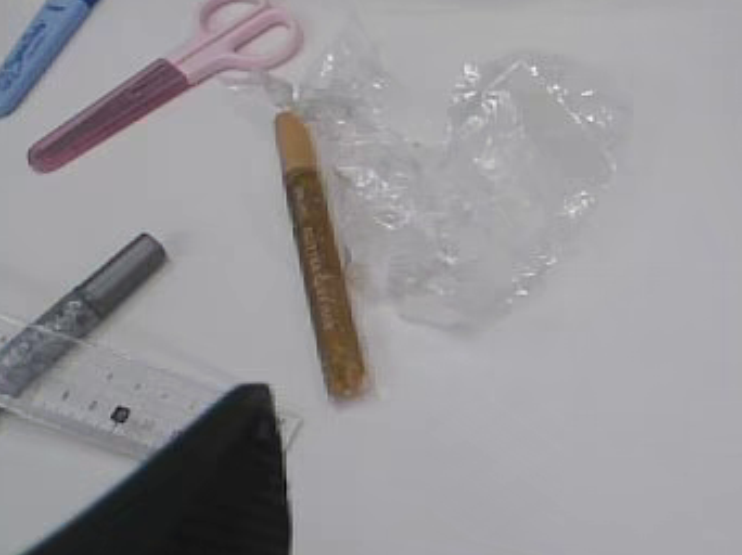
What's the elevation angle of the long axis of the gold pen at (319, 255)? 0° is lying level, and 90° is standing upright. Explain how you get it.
Ends: upper (288, 112); lower (349, 398)
Axis, lower to upper (right, down, forward): x=-0.20, y=-0.80, z=0.56
Up: x=-0.18, y=-0.53, z=-0.83
Result: 0°

